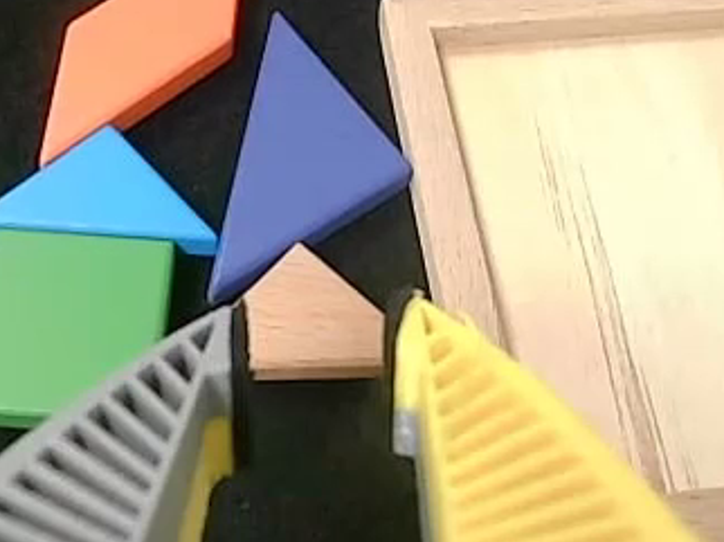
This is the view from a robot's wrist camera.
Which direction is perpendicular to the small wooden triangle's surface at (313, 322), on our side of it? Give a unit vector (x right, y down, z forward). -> x=0.10, y=-0.42, z=-0.90
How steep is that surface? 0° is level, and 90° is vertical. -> 3°
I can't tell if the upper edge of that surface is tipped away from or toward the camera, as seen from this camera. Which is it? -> away
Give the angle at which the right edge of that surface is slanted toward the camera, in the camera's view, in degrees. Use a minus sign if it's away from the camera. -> -4
